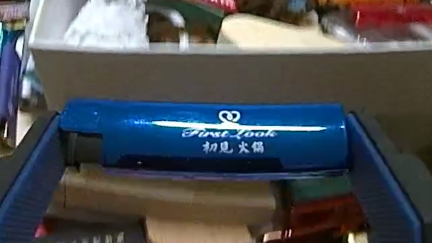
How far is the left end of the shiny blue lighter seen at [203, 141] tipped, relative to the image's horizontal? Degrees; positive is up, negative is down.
2
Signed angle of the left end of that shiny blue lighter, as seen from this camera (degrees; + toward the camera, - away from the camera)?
1
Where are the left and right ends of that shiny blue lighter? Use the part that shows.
[58, 131] and [349, 139]
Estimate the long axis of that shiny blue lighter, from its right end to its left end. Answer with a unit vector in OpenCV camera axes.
(-1.00, -0.02, -0.05)
